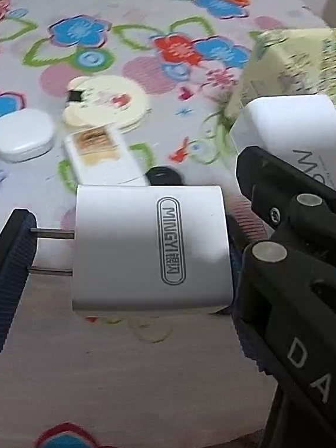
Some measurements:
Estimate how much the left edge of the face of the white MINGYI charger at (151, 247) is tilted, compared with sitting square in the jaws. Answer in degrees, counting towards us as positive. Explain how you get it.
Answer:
Normal (right, down, forward): x=0.15, y=-0.31, z=-0.94
Line between the fingertips: x=0.99, y=-0.02, z=0.14
Result: 1
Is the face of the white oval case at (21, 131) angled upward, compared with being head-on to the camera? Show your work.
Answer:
Normal (right, down, forward): x=0.15, y=-0.48, z=-0.86
Result: Yep.
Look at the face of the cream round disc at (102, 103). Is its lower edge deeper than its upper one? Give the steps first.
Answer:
Normal (right, down, forward): x=0.12, y=-0.48, z=-0.87
Result: Nope.
